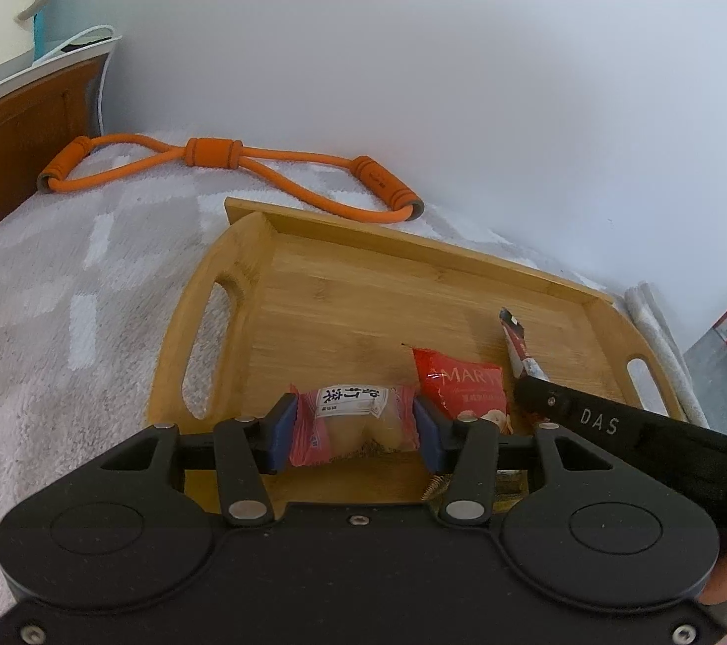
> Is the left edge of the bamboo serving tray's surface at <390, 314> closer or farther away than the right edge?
Closer.
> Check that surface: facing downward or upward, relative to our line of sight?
Up.
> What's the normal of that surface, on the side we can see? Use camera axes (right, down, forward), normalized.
x=0.29, y=-0.63, z=-0.72
